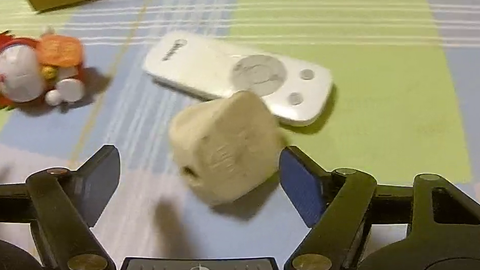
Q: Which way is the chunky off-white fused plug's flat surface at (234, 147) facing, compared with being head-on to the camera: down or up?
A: Down.
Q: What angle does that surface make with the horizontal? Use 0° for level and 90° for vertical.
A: 59°.
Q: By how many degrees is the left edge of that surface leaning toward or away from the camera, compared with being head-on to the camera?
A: Toward the camera by 34°.
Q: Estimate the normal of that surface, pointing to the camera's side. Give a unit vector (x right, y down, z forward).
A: (0.56, 0.19, -0.81)
